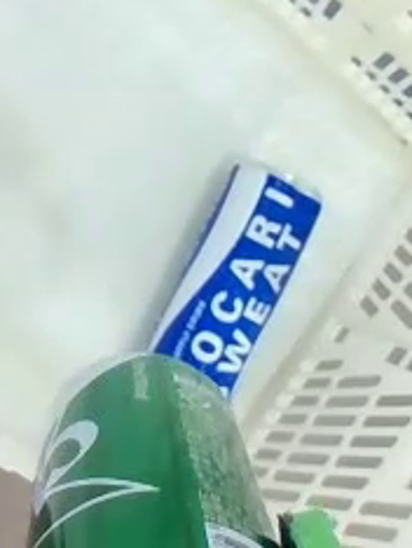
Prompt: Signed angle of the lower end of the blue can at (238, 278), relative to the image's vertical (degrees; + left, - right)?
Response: 28

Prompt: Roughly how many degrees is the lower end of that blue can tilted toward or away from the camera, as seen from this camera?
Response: 5 degrees toward the camera

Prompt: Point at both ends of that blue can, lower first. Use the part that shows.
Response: (187, 375) and (289, 180)

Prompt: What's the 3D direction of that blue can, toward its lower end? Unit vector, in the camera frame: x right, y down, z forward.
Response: x=-0.46, y=0.88, z=-0.08

